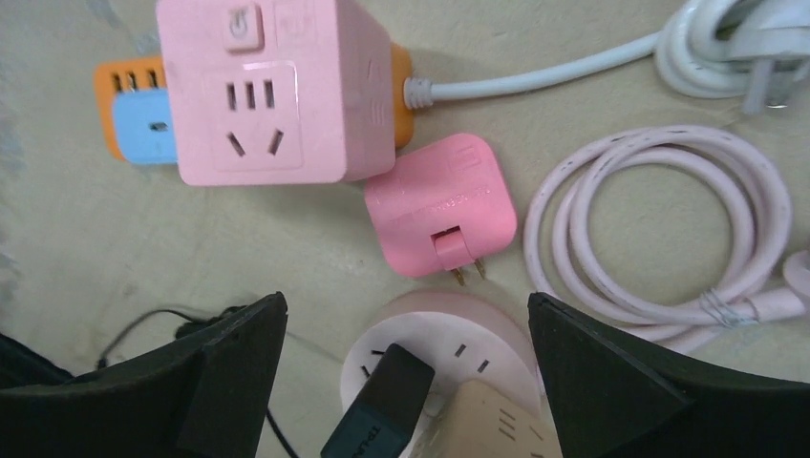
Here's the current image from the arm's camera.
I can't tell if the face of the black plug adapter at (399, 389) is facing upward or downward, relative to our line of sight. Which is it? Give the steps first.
Normal (right, down, forward): x=0.46, y=-0.84, z=-0.30
Result: Upward
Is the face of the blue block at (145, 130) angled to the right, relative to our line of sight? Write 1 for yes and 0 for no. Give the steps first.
Normal (right, down, forward): x=-0.27, y=0.17, z=-0.95
Result: 0
